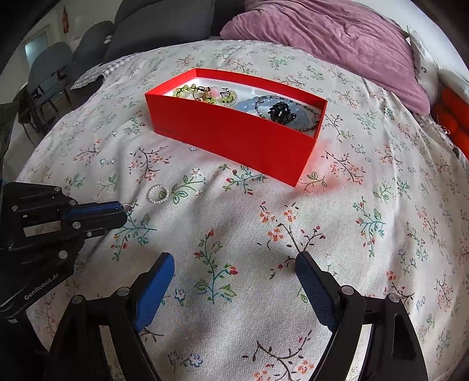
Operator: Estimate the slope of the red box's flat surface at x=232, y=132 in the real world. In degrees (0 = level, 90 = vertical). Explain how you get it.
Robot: Normal (right, down, forward): [-0.48, 0.69, -0.55]
Up: [0.01, -0.57, -0.82]
Result: 86 deg
